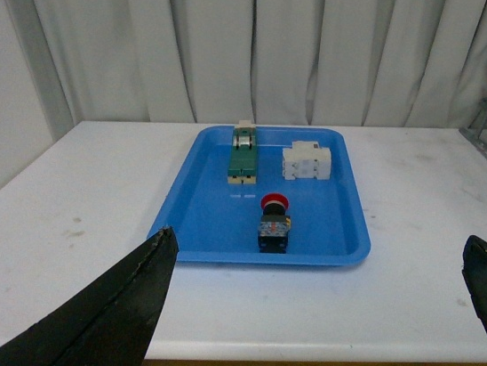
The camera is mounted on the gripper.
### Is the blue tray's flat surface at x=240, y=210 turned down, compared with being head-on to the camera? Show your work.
Normal (right, down, forward): x=-0.04, y=-0.81, z=-0.58
Result: No.

